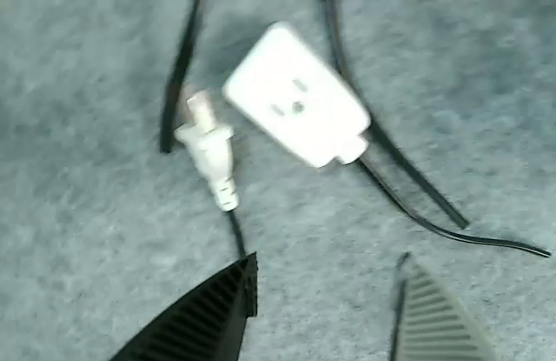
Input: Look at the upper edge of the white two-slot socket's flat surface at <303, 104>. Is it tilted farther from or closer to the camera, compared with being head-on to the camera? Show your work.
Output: Normal (right, down, forward): [0.02, 0.49, -0.87]
Result: Closer to the camera
